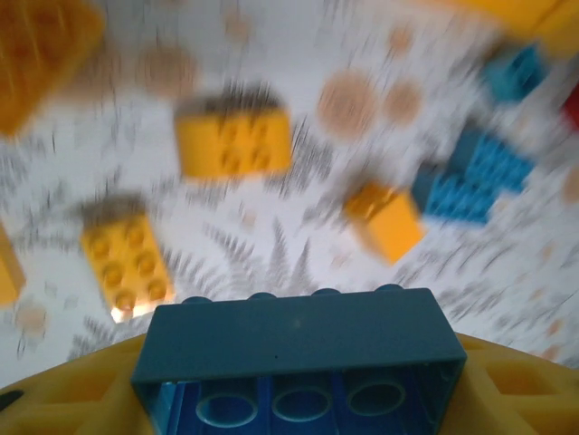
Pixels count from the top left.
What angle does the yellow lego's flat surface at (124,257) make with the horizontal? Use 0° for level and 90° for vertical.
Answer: 1 degree
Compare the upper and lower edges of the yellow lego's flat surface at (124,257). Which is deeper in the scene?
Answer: The lower edge
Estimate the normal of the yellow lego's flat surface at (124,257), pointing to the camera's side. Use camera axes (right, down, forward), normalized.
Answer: (0.37, 0.26, -0.89)
